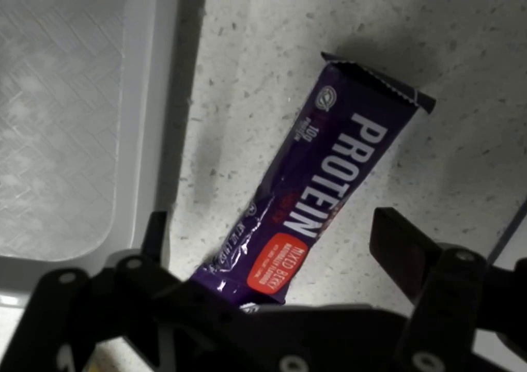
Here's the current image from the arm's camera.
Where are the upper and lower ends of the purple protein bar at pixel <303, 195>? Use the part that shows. <386, 74> and <228, 307>
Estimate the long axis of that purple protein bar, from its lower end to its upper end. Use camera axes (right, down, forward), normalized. x=0.49, y=-0.80, z=-0.34
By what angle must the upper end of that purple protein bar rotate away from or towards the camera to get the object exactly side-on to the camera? Turn it away from the camera by 20 degrees.
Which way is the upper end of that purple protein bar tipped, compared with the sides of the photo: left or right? Right.
